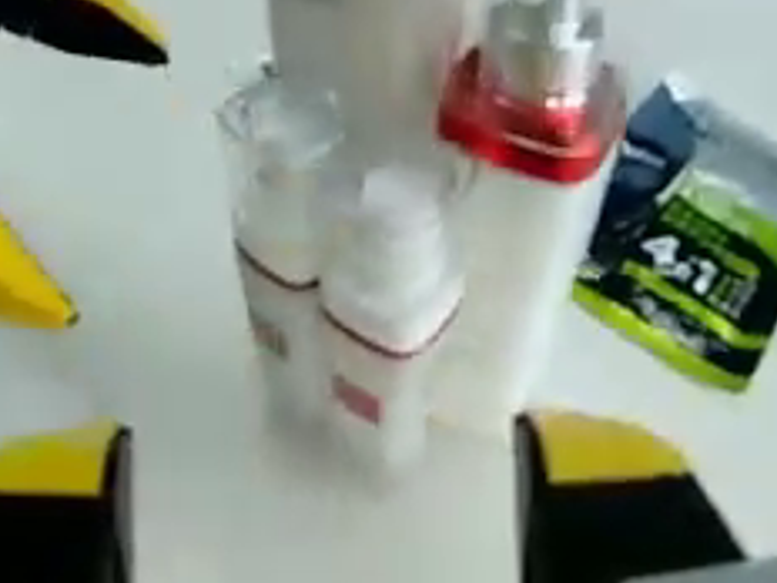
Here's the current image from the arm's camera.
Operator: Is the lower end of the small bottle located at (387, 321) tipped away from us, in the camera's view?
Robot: Yes.
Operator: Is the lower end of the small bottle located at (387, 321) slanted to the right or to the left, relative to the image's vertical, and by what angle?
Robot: 3 degrees to the left.
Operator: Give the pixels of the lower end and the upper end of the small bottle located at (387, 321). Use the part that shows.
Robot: (378, 476) and (394, 165)
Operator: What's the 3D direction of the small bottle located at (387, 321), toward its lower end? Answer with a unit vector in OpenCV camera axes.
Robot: (-0.03, 0.71, 0.71)
